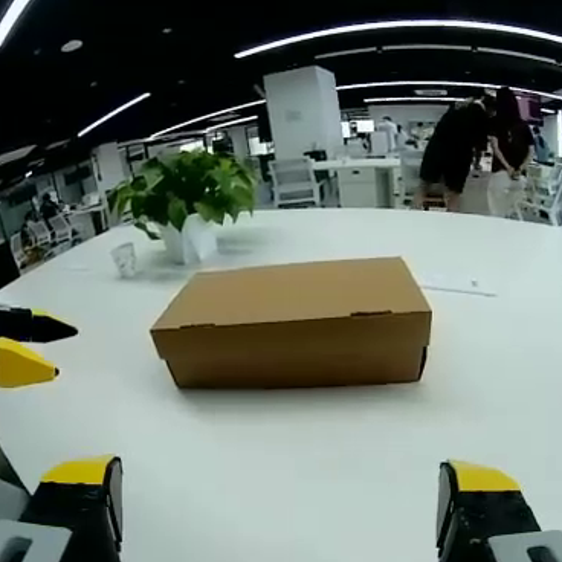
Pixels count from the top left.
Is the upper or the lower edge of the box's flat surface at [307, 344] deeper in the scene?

Lower.

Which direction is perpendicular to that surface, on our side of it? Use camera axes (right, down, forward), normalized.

[-0.12, 0.43, -0.89]

